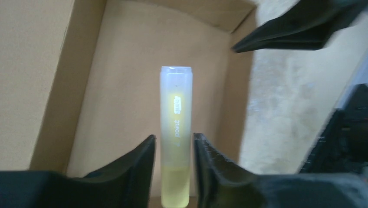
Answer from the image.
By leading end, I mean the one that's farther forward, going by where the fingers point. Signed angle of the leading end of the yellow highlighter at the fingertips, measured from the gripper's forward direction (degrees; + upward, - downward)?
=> 55
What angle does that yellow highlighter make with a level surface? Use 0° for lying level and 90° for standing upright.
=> 18°
